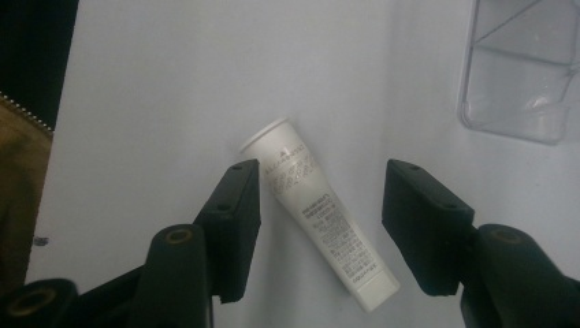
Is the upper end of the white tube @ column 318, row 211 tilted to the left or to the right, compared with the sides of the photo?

Left

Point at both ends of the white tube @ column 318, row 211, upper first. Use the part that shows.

column 260, row 130 and column 384, row 301

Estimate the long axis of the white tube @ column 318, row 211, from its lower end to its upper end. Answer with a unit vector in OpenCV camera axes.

x=-0.58, y=-0.81, z=-0.07

